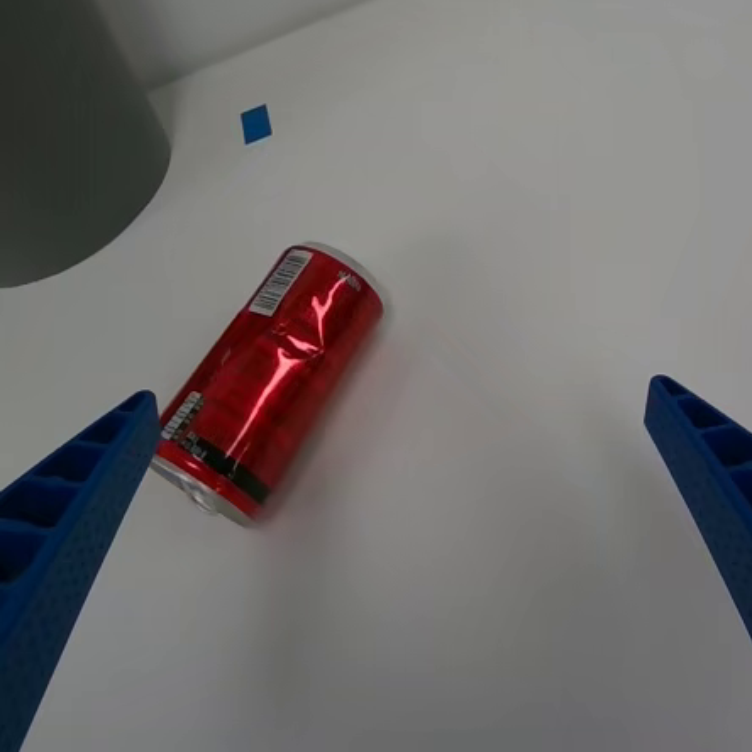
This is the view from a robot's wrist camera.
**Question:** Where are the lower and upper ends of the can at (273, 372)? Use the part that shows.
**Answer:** (184, 496) and (354, 260)

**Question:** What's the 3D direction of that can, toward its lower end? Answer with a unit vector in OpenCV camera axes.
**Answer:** x=-0.51, y=0.80, z=-0.31

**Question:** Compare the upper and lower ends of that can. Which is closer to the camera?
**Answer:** lower

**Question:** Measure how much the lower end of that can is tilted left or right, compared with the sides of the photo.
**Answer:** 36° left

